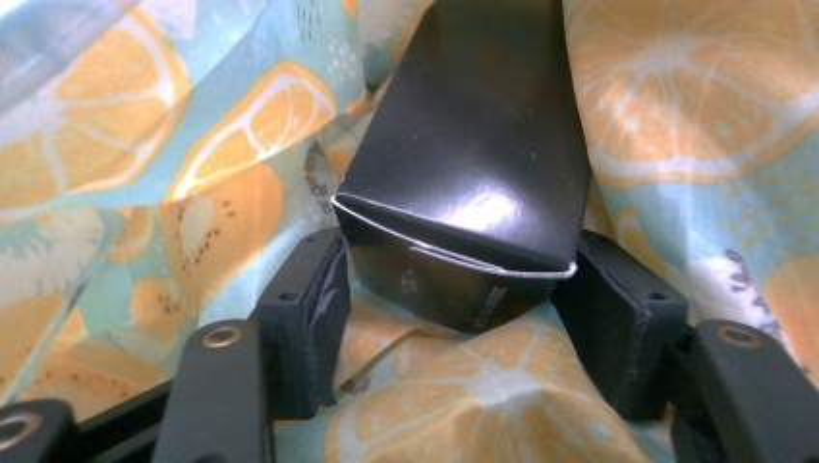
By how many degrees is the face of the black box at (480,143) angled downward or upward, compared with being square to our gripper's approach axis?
Upward by 43°
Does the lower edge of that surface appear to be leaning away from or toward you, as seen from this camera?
Toward me
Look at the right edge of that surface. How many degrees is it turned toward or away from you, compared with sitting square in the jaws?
Toward me by 1°
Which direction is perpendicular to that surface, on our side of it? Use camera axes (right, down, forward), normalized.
(-0.01, -0.43, -0.90)
